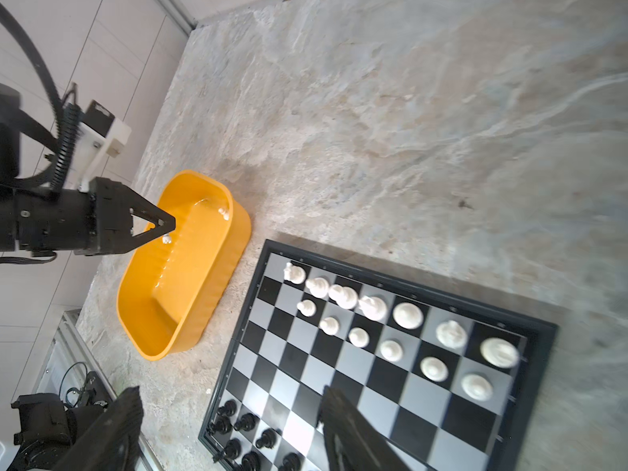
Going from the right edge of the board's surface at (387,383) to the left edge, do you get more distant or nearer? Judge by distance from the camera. More distant
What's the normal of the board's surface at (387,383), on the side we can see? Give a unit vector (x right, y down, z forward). [-0.35, -0.28, -0.89]
